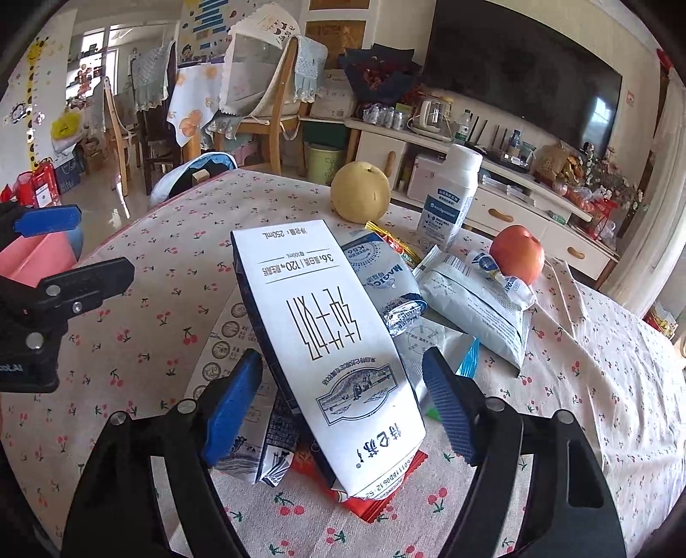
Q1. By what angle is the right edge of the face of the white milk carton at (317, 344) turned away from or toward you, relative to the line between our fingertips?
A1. 20 degrees away

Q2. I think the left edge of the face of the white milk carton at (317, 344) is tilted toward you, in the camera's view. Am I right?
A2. Yes

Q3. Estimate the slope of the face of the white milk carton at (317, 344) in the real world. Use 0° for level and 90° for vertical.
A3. 21 degrees

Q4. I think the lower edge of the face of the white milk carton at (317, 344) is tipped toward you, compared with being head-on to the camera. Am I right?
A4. Yes

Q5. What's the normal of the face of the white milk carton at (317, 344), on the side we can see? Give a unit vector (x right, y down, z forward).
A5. (0.34, -0.49, -0.80)

